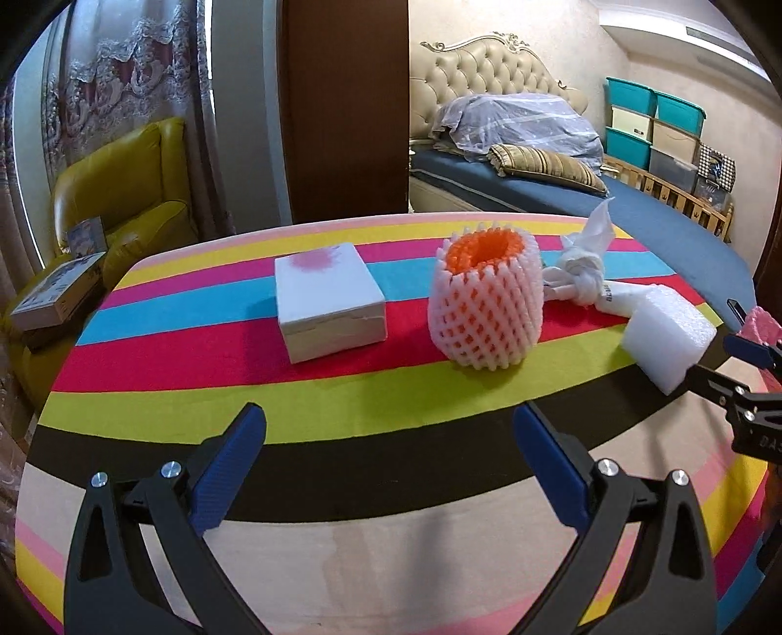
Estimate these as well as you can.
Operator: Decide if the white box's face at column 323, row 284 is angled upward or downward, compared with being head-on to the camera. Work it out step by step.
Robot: Normal (right, down, forward): [-0.03, -0.76, -0.65]
Result: upward
